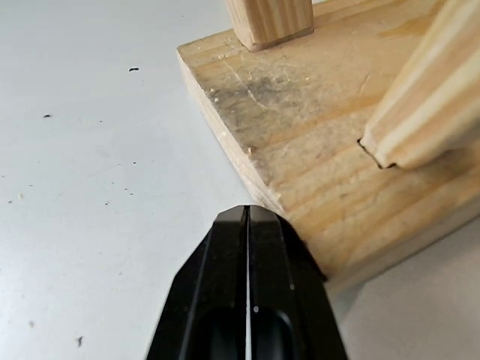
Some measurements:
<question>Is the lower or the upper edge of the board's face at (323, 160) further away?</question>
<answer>The upper edge</answer>
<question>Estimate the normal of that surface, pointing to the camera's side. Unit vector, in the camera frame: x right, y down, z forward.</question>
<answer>(-0.11, -0.53, -0.84)</answer>
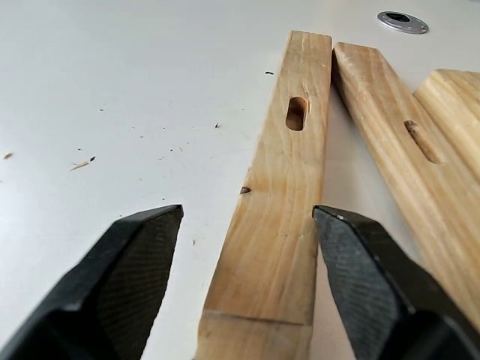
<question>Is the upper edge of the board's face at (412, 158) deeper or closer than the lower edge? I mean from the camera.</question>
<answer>Deeper</answer>
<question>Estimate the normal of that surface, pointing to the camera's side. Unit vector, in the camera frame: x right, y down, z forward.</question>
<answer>(0.02, -0.60, -0.80)</answer>
